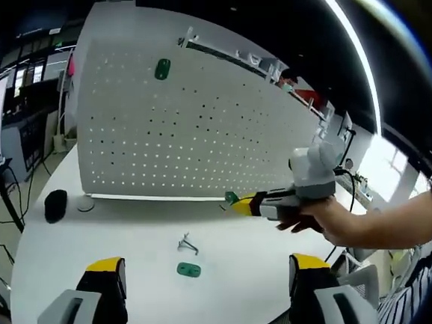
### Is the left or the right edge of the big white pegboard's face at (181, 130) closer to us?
The left edge

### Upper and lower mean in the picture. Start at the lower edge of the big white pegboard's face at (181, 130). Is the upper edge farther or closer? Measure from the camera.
Closer

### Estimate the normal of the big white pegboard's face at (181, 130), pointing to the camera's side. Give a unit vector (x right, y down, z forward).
[0.38, 0.46, -0.80]

